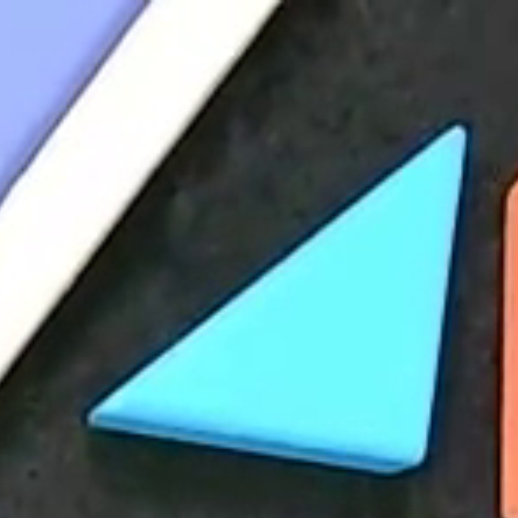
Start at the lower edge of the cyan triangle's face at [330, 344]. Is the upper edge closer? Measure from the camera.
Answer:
nope
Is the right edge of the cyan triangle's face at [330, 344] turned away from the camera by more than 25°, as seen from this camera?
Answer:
nope
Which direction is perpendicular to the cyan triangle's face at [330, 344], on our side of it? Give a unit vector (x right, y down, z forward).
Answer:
(0.23, -0.26, -0.94)
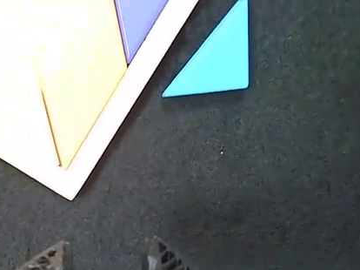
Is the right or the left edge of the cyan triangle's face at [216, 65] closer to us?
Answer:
left
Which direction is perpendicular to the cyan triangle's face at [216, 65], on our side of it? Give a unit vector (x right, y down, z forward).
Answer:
(0.18, 0.07, -0.98)
